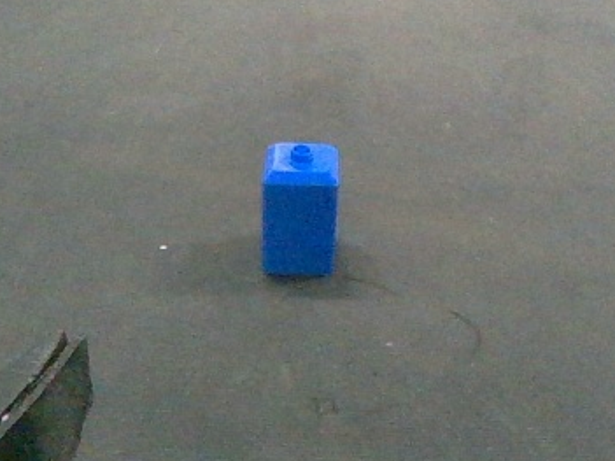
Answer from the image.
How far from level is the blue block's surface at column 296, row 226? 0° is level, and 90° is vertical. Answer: 88 degrees.
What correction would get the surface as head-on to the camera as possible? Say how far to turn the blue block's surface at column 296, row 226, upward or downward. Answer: Turn it upward by 35 degrees.
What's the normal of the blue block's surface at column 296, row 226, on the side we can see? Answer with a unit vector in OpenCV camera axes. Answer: [0.00, 0.58, -0.81]
